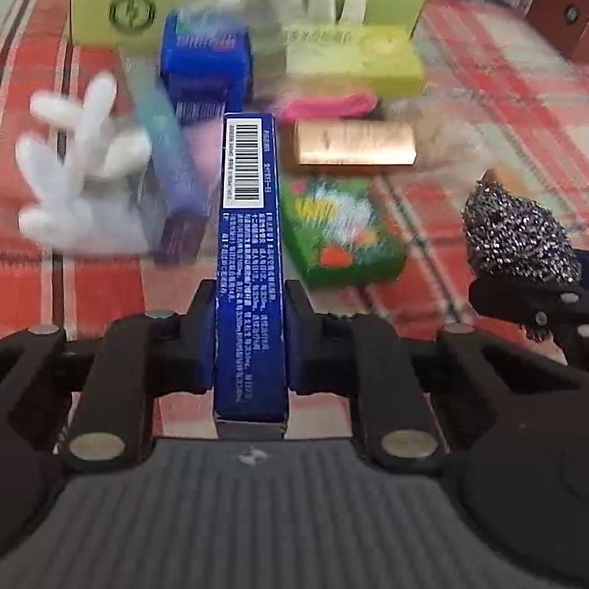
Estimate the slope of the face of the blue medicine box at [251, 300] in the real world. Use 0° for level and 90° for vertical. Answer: 12 deg
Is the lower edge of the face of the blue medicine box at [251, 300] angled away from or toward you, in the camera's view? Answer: toward
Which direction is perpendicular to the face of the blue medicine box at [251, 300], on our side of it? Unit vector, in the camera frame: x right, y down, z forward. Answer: [0.05, -0.50, -0.86]
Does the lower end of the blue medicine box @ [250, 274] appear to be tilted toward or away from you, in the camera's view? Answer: toward
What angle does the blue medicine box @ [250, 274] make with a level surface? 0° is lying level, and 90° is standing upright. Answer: 3 deg
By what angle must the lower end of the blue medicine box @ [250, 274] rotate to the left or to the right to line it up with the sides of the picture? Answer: turn it left by 1 deg
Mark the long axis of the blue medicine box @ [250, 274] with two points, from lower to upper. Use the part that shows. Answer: [252, 435] and [249, 112]
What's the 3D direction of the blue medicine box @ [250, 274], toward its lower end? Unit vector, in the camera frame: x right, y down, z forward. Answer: [0.06, 0.86, -0.50]
